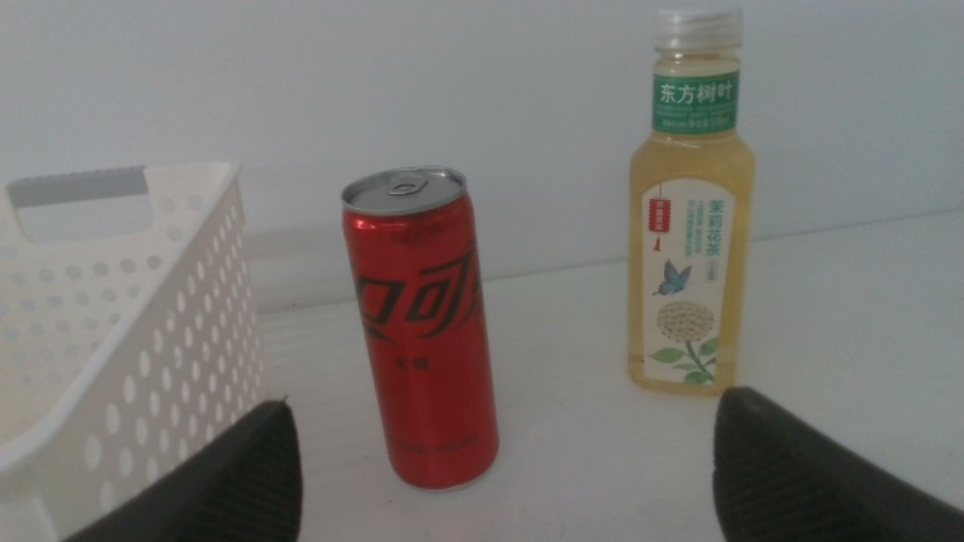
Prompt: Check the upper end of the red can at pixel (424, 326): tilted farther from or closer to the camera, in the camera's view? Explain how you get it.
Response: Ends: upper (399, 169); lower (449, 488)
Axis, lower to upper (right, down, forward): x=-0.08, y=-0.86, z=-0.50
Result: closer

